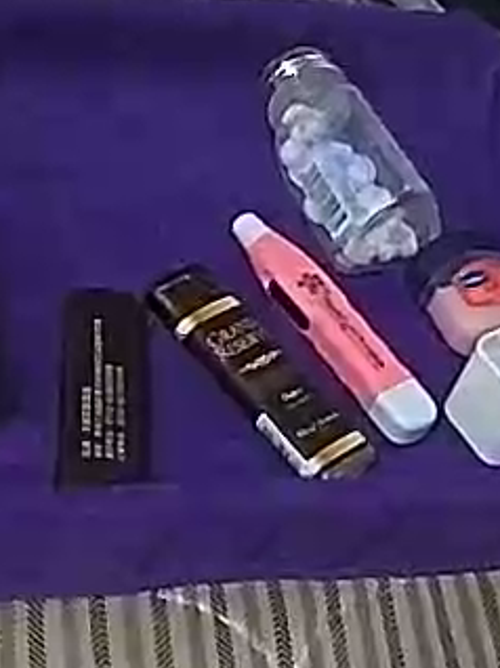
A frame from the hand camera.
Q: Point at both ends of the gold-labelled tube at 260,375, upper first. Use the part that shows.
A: 166,272 and 352,480
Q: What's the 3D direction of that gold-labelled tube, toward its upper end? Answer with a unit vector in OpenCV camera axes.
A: (-0.63, -0.67, 0.39)
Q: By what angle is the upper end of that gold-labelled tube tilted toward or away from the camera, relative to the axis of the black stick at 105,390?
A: 19° toward the camera.
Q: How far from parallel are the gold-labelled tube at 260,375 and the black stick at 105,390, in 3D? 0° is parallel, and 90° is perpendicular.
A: 38°.
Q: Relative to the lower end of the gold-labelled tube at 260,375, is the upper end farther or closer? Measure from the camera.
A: Farther.
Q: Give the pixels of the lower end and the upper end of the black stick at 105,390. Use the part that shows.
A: 101,490 and 107,290
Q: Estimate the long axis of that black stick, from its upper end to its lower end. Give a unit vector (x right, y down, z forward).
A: (0.05, 0.74, -0.67)
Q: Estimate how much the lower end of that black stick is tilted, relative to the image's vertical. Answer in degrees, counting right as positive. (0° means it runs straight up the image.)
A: -2
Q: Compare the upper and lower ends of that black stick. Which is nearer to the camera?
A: The lower end.
